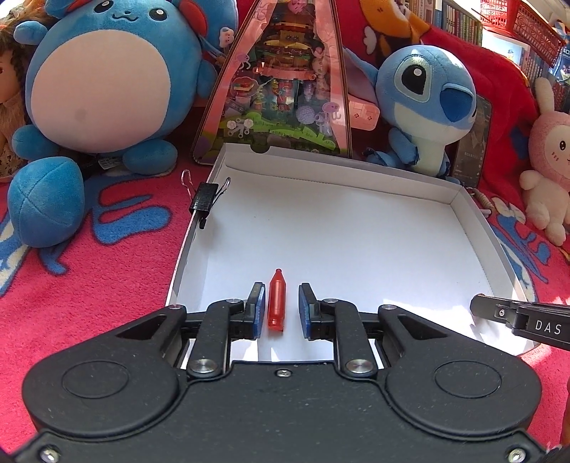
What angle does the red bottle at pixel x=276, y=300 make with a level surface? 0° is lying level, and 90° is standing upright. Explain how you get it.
Ends: upper x=278, y=268; lower x=275, y=332
Axis, lower to upper (right, down, forward): [0.04, -0.76, 0.65]
Up: [0.16, -0.68, -0.72]
Result: 3 deg
